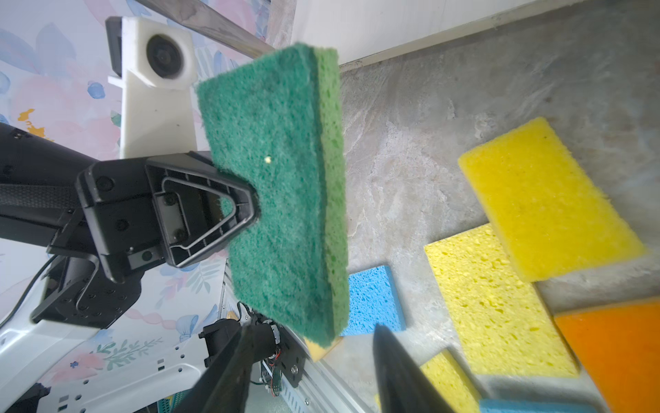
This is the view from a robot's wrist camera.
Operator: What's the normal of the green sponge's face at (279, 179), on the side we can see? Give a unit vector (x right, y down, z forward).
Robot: (-0.53, 0.26, -0.80)
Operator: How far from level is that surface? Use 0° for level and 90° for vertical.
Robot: 22°.
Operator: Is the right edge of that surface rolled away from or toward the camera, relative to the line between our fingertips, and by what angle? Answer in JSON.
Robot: {"direction": "toward", "degrees": 37}
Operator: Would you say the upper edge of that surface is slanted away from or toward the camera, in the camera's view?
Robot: Toward.
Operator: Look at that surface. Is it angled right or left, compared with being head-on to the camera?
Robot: Left.
